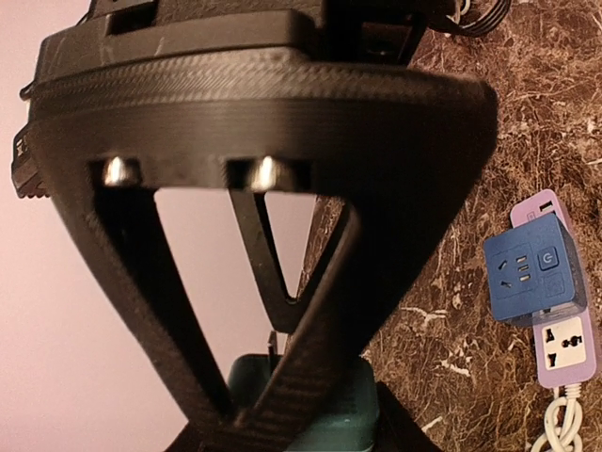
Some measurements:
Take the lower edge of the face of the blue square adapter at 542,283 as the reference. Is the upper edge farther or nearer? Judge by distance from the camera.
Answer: Farther.
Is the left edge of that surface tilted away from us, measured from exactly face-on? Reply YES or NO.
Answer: YES
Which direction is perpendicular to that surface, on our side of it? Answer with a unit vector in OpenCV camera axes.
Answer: [-0.83, -0.30, -0.47]
